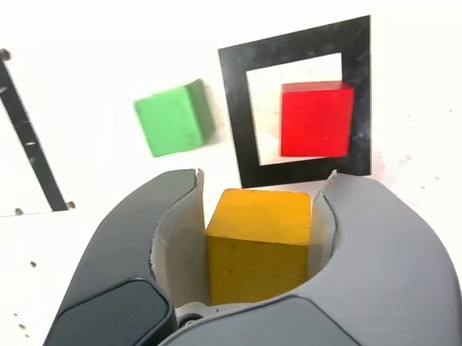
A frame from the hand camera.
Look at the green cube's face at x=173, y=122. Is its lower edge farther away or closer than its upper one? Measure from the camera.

farther away

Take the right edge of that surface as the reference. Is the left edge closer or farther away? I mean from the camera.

farther away

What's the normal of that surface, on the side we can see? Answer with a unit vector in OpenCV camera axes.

(-0.15, 0.36, -0.92)

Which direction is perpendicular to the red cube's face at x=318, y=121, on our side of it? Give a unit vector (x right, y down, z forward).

(-0.15, 0.42, -0.90)

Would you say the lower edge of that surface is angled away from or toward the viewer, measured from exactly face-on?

away

